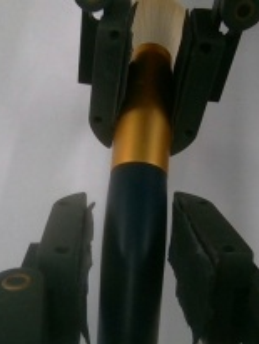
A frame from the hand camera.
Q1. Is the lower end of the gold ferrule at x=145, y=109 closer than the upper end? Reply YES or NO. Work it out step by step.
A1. Ends: lower x=137, y=169; upper x=154, y=44
Axis, upper to lower (right, down, forward): x=-0.13, y=0.87, z=-0.47
Result: YES

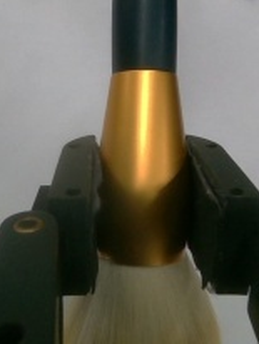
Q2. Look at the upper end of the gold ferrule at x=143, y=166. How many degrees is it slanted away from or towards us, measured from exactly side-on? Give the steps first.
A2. Ends: upper x=146, y=70; lower x=141, y=264
Axis, lower to upper (right, down, forward): x=0.03, y=-1.00, z=-0.06
Result: towards us by 3°

